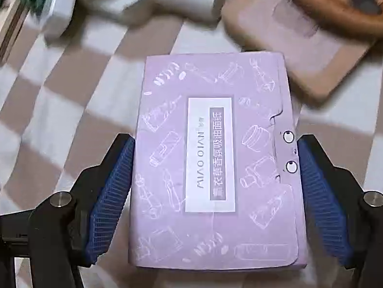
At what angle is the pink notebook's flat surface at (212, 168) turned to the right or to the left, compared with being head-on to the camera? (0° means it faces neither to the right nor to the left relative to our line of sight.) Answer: Left by 5°
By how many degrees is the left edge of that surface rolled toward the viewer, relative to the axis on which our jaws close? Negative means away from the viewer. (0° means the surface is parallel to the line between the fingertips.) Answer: -4
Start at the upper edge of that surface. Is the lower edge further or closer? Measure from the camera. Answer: Closer
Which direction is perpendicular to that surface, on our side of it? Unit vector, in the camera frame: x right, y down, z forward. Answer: [-0.14, -0.34, -0.93]
